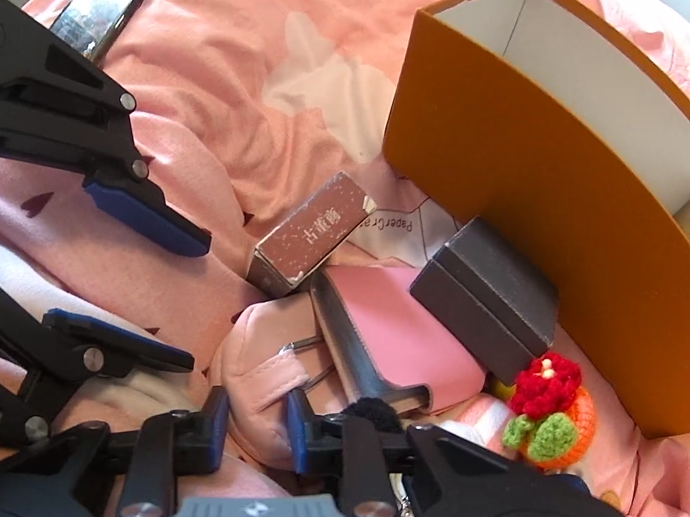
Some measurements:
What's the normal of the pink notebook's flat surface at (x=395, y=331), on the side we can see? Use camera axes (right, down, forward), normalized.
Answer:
(0.41, -0.69, -0.59)
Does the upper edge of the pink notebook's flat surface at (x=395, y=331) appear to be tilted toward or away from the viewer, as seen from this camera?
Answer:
Away
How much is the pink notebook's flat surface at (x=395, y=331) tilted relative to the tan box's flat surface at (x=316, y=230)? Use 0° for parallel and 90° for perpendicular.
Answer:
33 deg
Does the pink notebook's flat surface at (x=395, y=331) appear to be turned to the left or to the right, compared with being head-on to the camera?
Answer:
Right
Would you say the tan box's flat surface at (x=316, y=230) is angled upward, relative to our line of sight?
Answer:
Yep
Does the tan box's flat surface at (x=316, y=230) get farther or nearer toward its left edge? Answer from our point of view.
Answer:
Nearer
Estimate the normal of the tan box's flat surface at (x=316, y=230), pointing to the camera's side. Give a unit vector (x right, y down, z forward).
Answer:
(0.27, -0.25, -0.93)
